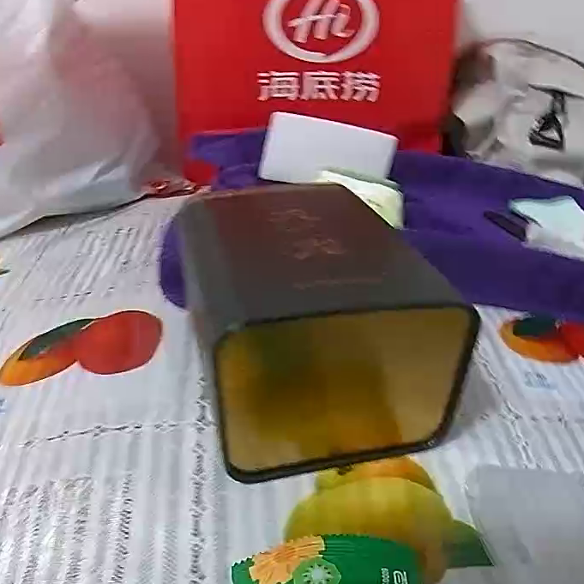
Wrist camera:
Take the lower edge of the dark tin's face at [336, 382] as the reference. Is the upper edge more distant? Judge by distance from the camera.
no
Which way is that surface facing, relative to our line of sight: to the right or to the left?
to the right
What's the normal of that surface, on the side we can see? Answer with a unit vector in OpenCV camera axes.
[0.25, 0.46, -0.85]
